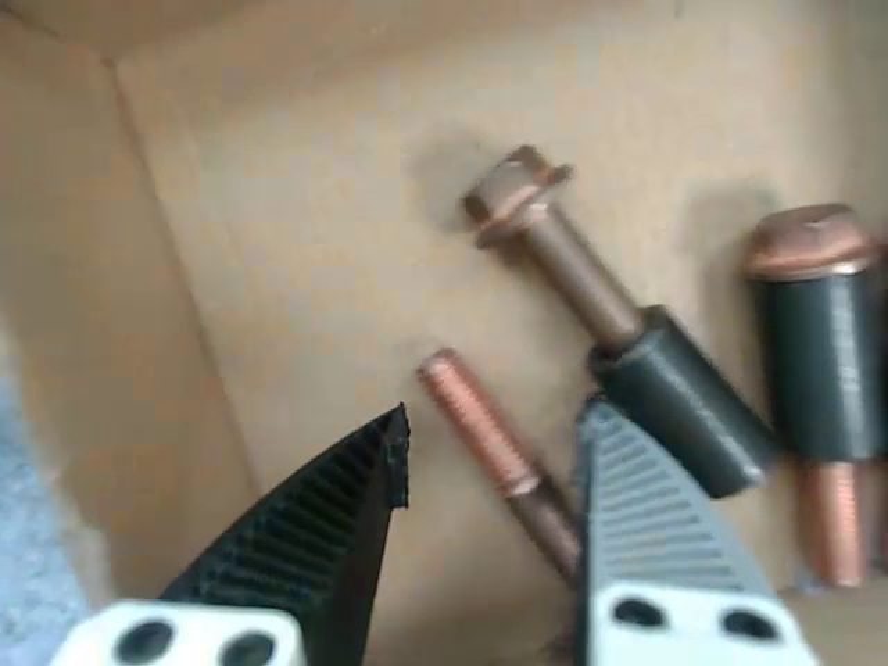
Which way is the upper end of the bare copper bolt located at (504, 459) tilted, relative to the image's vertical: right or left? Left.
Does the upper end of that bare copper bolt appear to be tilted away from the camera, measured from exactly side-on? No.
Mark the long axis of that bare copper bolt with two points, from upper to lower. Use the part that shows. (431, 355) and (584, 574)
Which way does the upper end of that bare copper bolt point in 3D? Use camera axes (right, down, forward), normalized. (-0.57, -0.82, -0.10)
